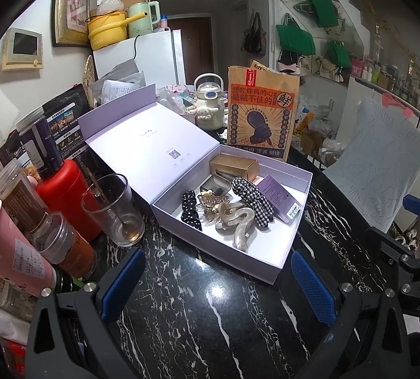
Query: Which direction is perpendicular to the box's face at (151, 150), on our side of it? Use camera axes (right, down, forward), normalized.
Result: (0.29, -0.51, -0.81)
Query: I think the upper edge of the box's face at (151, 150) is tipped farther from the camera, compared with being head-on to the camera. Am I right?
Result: yes
